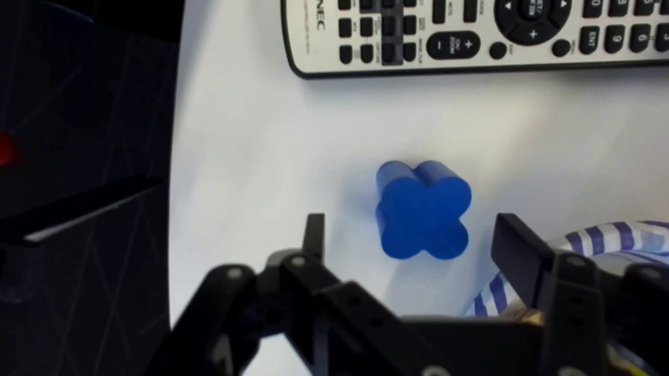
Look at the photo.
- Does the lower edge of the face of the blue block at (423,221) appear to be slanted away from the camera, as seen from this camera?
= yes
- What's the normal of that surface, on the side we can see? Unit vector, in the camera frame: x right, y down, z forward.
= [-0.05, 0.20, -0.98]
